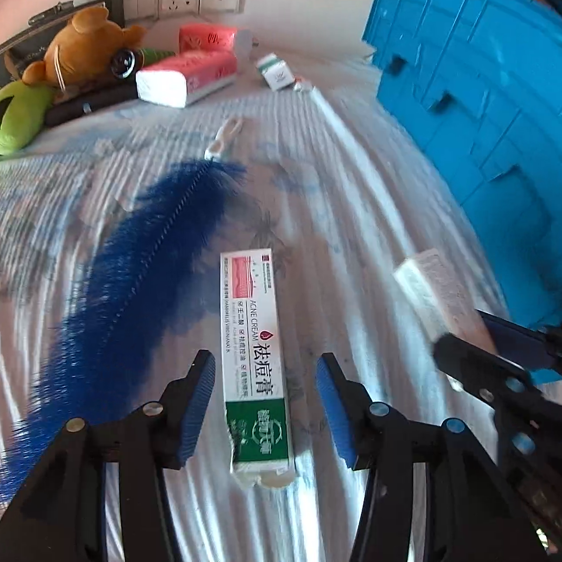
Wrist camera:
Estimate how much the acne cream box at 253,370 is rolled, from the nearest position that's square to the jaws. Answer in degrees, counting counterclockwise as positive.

7

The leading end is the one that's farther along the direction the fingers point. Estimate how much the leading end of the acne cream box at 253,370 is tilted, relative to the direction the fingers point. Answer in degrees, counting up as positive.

51

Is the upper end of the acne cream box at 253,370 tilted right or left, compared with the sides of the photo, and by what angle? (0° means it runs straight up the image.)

Left by 5°

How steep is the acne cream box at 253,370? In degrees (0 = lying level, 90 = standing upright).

0°

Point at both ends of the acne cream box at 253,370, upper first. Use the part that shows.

244,249 and 265,489

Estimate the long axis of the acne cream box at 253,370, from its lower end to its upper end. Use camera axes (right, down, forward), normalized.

(-0.12, -0.90, 0.42)

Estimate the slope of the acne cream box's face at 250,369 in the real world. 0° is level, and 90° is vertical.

7°

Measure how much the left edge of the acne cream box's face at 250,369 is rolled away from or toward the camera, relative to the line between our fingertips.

0°

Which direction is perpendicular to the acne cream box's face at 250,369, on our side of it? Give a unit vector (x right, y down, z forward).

(0.07, -0.42, -0.90)

